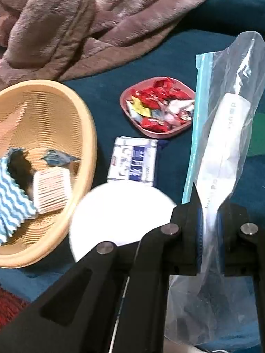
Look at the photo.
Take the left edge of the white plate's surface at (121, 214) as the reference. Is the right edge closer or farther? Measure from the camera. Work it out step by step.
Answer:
Normal (right, down, forward): [-0.13, -0.42, -0.90]
Result: closer
